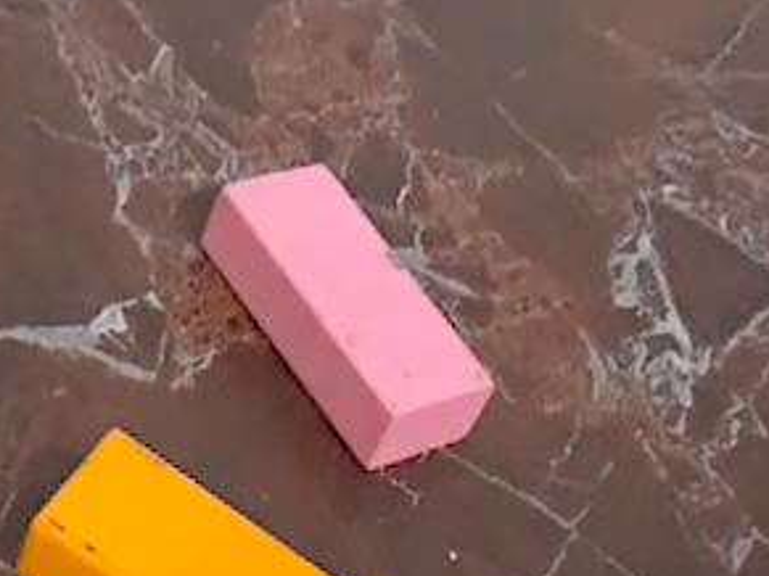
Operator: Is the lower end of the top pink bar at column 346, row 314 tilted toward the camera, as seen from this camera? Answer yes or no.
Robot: Yes
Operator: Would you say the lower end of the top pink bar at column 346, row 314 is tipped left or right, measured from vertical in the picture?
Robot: Right
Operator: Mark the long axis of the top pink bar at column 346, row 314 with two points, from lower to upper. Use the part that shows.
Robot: column 448, row 449 and column 240, row 175
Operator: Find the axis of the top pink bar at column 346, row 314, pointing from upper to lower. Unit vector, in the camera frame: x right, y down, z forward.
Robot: x=0.59, y=0.69, z=-0.42
